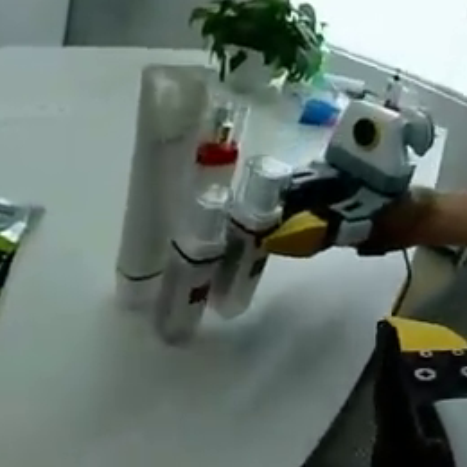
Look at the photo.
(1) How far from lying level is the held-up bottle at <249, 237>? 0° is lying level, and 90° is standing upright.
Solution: 85°
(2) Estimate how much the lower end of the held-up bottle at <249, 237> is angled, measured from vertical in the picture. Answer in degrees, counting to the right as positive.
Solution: -15
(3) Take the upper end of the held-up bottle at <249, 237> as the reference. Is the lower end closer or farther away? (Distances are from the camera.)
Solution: farther away
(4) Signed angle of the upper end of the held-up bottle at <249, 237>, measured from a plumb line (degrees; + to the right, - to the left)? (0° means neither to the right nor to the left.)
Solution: -5
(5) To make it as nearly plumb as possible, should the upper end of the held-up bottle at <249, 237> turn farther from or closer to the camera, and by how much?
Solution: 0°
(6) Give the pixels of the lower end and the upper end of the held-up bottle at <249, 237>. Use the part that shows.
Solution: <225, 317> and <269, 157>
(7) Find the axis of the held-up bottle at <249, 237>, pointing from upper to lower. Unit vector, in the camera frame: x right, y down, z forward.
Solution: x=-0.20, y=0.83, z=0.53
